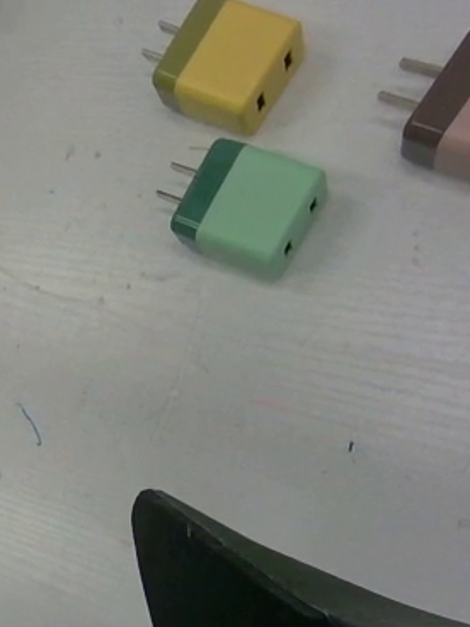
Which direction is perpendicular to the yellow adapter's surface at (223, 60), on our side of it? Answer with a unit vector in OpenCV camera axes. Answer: (-0.15, -0.19, -0.97)
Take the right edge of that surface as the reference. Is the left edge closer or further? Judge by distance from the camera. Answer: Further
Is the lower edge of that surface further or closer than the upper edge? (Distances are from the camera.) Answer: Closer
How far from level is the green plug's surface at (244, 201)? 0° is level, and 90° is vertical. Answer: 3 deg
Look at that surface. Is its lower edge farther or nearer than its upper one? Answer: Nearer
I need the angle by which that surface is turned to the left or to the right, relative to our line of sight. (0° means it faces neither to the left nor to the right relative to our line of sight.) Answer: 9 deg to the left
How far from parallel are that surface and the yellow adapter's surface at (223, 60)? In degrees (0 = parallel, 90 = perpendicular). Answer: 0 deg
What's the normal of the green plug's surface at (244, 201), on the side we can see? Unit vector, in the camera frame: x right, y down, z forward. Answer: (-0.15, -0.19, -0.97)
